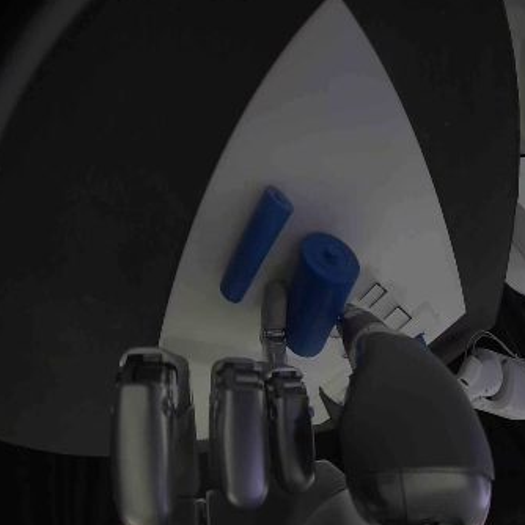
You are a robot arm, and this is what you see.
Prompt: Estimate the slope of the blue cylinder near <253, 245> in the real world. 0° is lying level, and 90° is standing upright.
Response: 1 degree.

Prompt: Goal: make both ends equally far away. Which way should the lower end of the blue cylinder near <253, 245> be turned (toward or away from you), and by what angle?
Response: Turn it toward me by 29 degrees.

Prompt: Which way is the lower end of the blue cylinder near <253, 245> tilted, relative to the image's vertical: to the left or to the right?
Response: Left.

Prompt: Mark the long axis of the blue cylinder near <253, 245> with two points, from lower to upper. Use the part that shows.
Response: <227, 298> and <282, 193>

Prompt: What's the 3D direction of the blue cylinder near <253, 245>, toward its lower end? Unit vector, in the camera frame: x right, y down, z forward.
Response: (-0.50, 0.71, 0.49)

